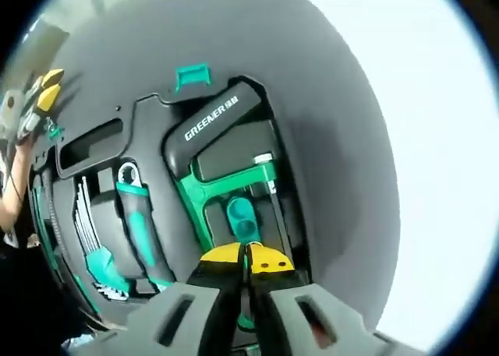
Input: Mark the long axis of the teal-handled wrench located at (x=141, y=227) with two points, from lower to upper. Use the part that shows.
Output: (x=167, y=288) and (x=126, y=162)
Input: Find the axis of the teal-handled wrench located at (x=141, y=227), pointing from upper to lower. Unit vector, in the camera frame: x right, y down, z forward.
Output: x=0.24, y=0.97, z=0.02
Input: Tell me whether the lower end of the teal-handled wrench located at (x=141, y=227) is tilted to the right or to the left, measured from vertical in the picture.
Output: right
